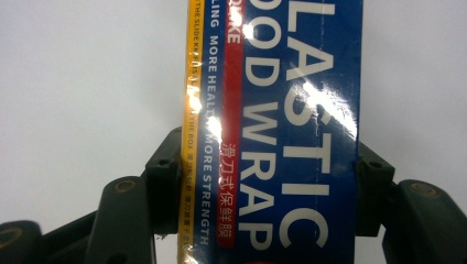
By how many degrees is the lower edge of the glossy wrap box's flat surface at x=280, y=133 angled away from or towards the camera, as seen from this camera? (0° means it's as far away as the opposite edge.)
0°
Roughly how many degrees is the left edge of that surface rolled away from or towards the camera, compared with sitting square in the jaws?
away by 1°
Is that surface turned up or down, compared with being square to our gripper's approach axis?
up
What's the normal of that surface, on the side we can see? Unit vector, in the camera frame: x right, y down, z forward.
x=-0.01, y=-0.01, z=-1.00
